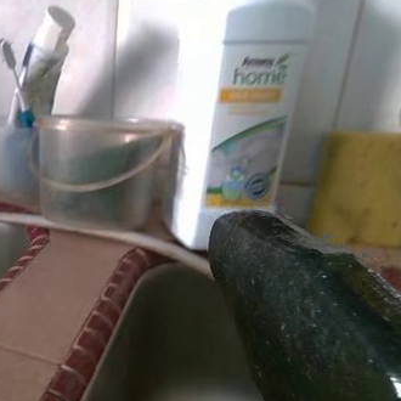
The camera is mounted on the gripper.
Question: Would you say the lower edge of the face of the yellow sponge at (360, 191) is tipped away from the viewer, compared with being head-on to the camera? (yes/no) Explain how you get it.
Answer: Normal (right, down, forward): x=-0.05, y=0.27, z=-0.96
Result: yes

